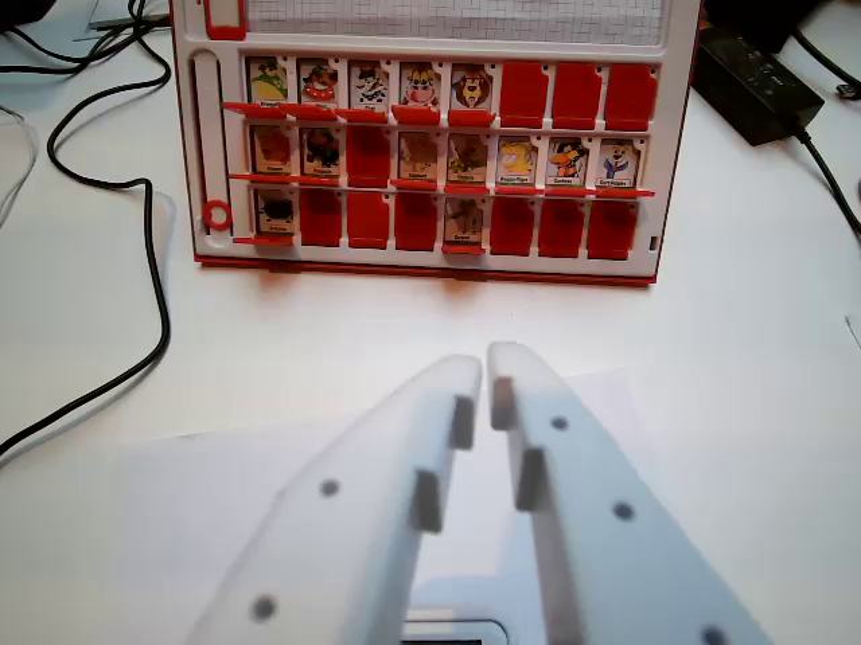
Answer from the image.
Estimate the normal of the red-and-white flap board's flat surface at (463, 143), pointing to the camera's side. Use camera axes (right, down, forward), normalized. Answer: x=-0.06, y=0.32, z=-0.94
